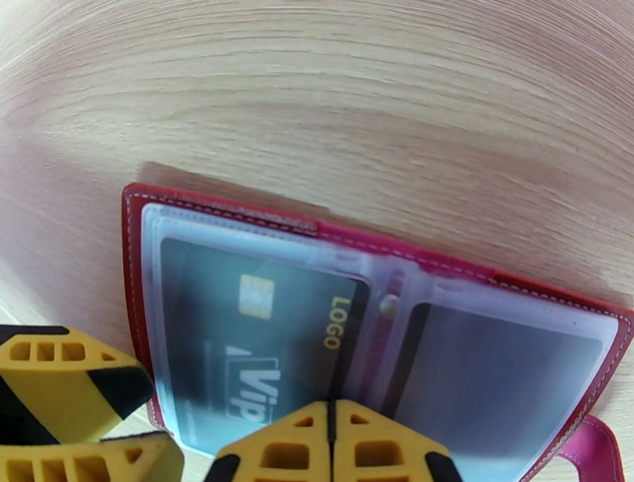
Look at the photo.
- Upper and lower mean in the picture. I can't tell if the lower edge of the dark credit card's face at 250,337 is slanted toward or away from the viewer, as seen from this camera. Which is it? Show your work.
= Normal (right, down, forward): (-0.20, 0.25, -0.95)
Result: away
